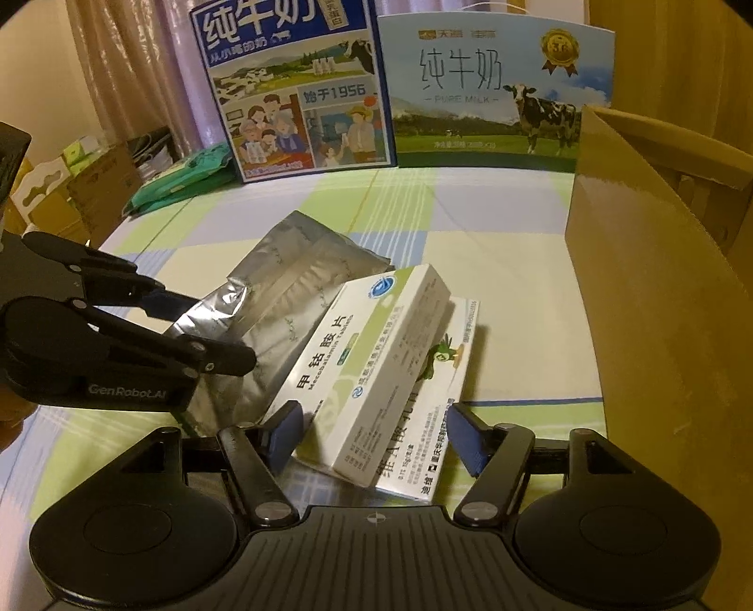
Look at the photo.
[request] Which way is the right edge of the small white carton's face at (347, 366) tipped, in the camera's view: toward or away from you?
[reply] Toward me
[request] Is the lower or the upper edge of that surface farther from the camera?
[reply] The upper edge
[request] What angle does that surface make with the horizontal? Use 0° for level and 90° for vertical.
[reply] 19 deg
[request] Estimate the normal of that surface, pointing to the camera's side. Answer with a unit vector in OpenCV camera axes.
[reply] x=-0.44, y=-0.66, z=-0.61
